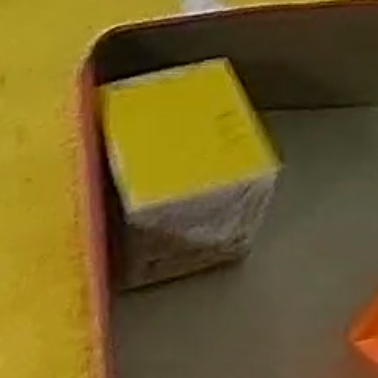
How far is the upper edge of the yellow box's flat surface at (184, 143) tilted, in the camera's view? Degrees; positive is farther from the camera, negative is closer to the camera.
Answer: 29
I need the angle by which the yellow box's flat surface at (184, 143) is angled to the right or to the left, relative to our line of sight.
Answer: Right by 9°
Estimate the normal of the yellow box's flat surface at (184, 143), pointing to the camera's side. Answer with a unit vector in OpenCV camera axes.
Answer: [0.14, -0.44, -0.89]
